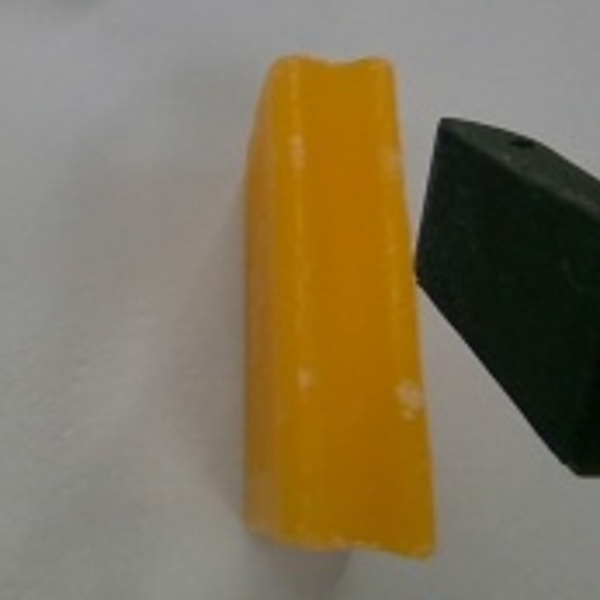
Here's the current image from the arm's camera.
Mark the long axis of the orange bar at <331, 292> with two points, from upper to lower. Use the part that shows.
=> <315, 54> and <348, 552>
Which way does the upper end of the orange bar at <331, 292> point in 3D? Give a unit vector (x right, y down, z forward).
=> [-0.03, -0.98, 0.22]
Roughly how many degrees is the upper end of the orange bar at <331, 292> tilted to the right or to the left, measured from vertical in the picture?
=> to the left by 4 degrees
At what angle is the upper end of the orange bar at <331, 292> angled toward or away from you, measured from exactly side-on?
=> away from me by 14 degrees
